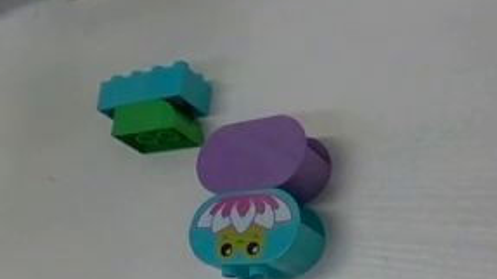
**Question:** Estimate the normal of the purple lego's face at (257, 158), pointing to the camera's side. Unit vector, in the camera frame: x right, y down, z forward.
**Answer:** x=-0.48, y=-0.39, z=-0.79

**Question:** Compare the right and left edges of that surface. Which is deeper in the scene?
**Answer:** the left edge

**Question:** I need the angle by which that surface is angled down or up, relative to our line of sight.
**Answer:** 25 degrees up

